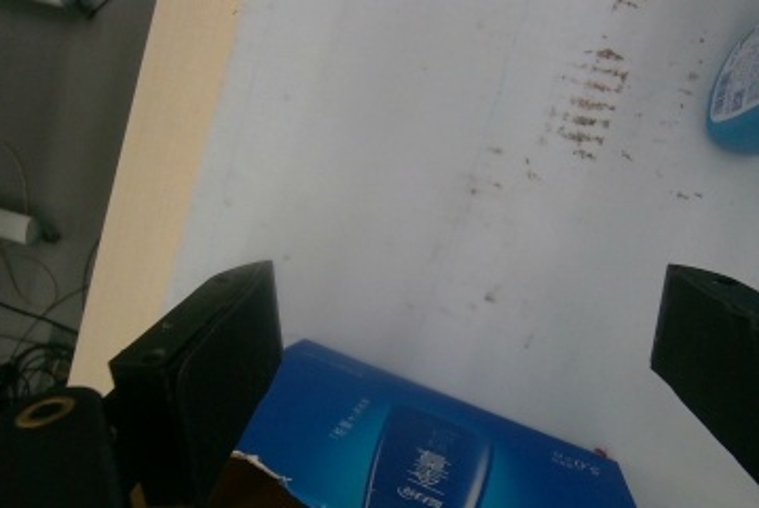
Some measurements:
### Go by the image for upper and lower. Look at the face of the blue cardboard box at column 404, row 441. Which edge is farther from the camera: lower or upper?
Upper

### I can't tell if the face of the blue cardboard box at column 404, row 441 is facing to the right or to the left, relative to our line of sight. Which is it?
Right

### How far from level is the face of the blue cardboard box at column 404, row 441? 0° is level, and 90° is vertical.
90 deg

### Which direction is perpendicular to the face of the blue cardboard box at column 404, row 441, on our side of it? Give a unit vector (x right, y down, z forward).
x=0.29, y=-0.94, z=-0.16

